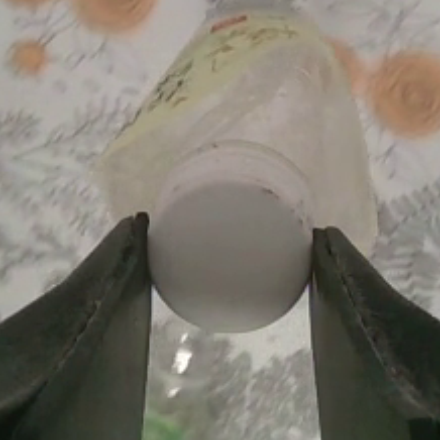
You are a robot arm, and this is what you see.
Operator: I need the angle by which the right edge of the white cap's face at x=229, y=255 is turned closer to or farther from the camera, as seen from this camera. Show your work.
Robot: Normal (right, down, forward): (0.00, 0.30, -0.96)
Result: 0 degrees
